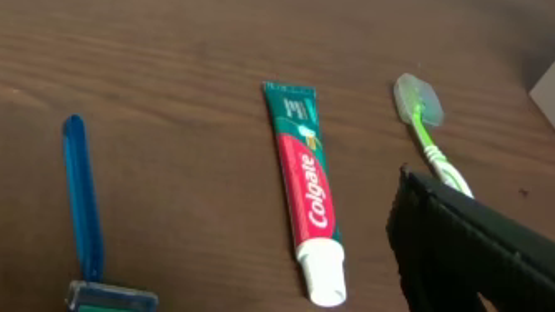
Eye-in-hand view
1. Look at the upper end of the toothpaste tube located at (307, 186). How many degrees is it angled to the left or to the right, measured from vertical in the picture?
left by 10°
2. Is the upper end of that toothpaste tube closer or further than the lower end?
further
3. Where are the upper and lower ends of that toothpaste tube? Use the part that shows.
(288, 80) and (330, 306)
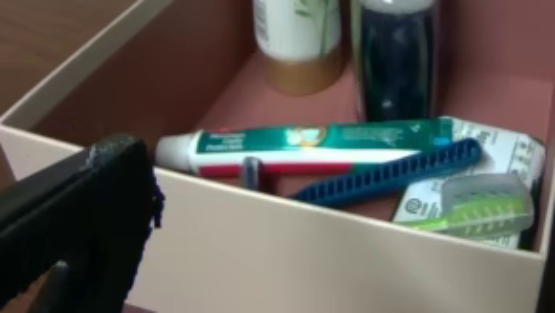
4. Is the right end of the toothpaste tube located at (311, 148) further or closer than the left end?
closer
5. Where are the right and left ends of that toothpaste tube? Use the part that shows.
(454, 136) and (155, 160)
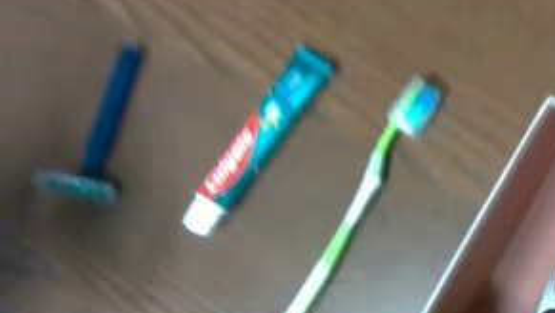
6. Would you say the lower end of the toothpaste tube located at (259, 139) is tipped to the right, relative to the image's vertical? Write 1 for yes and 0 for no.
0
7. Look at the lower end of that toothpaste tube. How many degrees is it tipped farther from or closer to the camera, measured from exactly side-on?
farther by 6°
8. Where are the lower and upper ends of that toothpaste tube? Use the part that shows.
(192, 231) and (321, 55)
